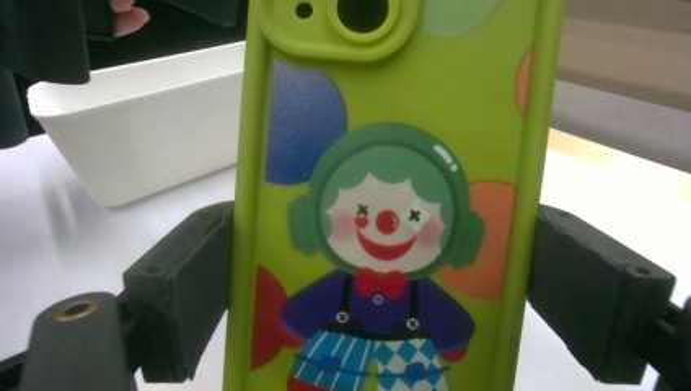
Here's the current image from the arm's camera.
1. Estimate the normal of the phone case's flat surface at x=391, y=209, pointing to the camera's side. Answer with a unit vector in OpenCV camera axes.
x=-0.02, y=0.10, z=-0.99
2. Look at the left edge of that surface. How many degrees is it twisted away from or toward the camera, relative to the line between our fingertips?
Away by 2°
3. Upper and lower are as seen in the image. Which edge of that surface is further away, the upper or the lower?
Lower
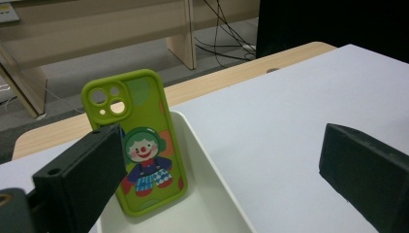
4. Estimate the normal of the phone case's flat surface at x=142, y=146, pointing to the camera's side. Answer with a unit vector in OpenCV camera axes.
x=0.42, y=0.21, z=-0.88
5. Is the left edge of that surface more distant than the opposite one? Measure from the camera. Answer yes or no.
No
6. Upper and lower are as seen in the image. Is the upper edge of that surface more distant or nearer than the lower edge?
Nearer
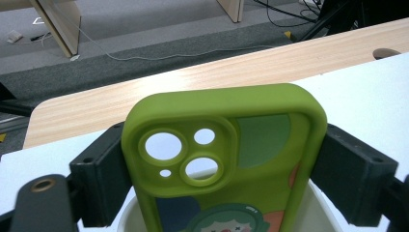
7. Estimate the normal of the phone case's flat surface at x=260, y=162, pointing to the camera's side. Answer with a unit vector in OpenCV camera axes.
x=0.14, y=0.51, z=-0.85
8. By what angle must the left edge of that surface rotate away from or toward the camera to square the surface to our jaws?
Turn it away from the camera by 8°
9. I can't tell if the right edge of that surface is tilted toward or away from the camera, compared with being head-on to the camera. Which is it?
Away
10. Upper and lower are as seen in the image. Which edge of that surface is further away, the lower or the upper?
Lower
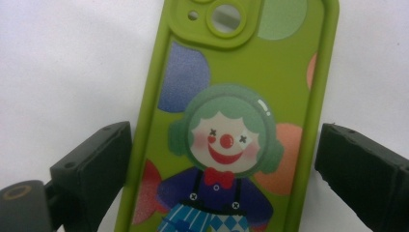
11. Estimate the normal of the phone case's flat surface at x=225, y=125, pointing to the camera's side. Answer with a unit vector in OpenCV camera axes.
x=0.02, y=-0.03, z=-1.00
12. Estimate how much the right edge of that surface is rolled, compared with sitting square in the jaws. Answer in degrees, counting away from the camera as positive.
1
